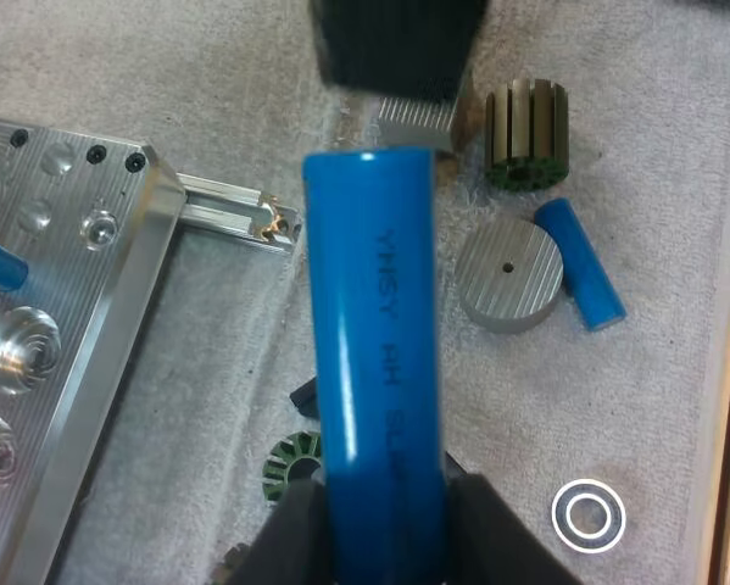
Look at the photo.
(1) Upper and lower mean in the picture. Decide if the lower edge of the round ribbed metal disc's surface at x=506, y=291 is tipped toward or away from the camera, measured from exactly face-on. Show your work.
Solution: Normal (right, down, forward): x=-0.25, y=-0.29, z=-0.92
Result: Toward
